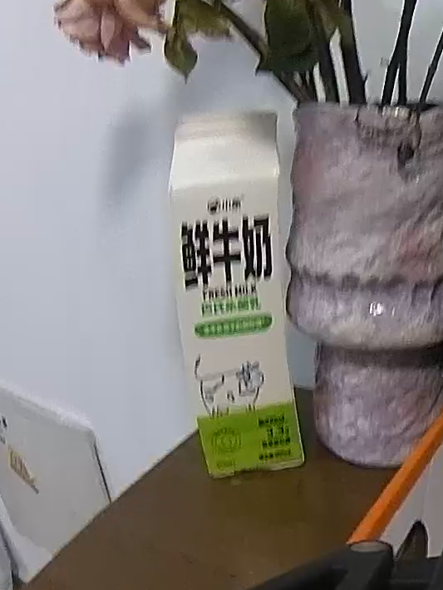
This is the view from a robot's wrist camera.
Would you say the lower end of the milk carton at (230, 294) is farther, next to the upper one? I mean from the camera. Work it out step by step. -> Ends: lower (256, 473); upper (225, 114)
Axis, upper to lower (right, down, forward): x=0.11, y=0.96, z=0.26
Result: Yes.
